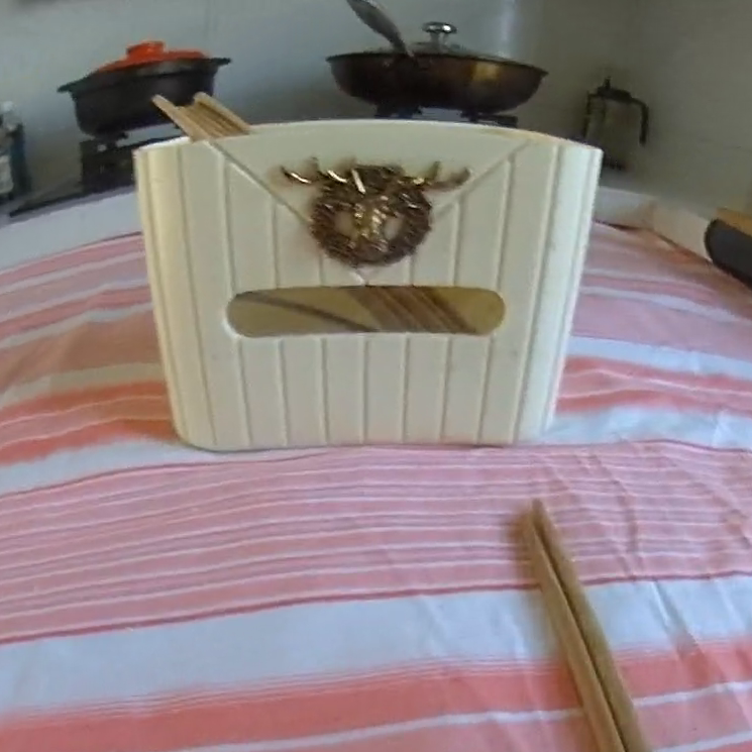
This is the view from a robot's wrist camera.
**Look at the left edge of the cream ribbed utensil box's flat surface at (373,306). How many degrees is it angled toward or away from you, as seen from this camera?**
Toward by 1°.

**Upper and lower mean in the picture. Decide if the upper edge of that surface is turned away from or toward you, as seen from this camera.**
Toward.

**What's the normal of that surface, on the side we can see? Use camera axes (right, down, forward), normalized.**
[0.02, 0.44, -0.90]

